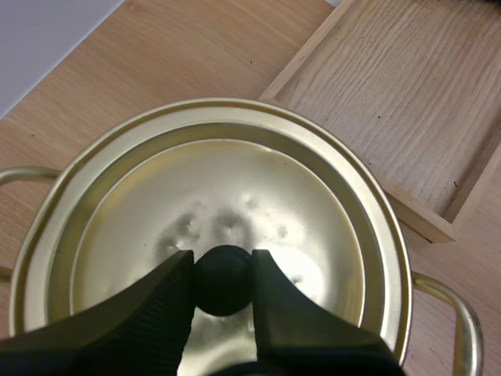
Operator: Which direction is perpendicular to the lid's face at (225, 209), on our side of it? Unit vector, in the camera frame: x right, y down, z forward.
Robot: (0.03, -0.15, -0.99)
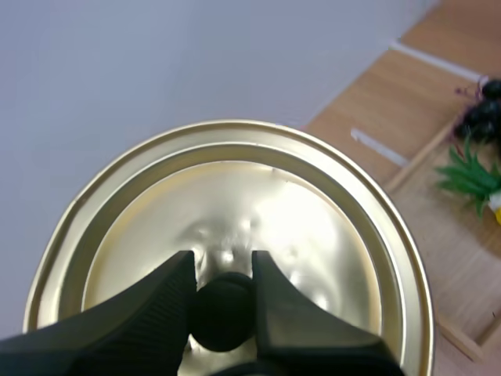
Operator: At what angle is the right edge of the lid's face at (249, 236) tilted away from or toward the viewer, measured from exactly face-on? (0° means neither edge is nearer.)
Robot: toward by 5 degrees
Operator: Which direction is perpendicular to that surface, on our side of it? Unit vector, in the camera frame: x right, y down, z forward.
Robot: (-0.08, -0.25, -0.97)
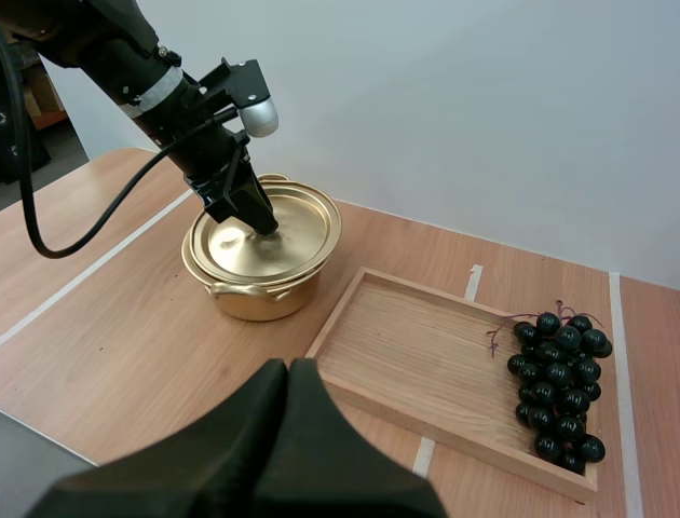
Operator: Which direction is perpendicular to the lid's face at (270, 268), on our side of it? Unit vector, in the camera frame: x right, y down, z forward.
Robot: (0.01, -0.72, -0.69)
